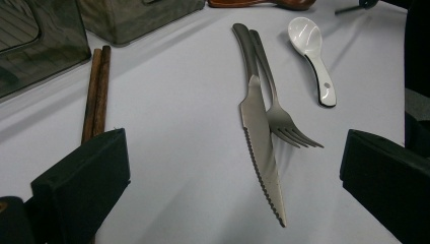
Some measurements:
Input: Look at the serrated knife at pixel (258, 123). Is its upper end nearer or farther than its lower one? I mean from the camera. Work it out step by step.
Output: Ends: upper (243, 21); lower (273, 227)
Axis, lower to upper (right, down, forward): x=0.01, y=-0.77, z=0.63
Result: farther
